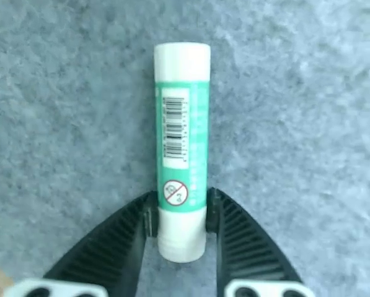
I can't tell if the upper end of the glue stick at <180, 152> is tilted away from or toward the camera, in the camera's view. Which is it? Toward
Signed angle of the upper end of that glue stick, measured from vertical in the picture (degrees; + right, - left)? 0
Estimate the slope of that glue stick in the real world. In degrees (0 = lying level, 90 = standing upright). 0 degrees
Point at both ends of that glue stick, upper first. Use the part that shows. <180, 42> and <180, 262>
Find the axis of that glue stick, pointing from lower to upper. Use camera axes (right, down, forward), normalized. (0.01, -0.97, -0.23)
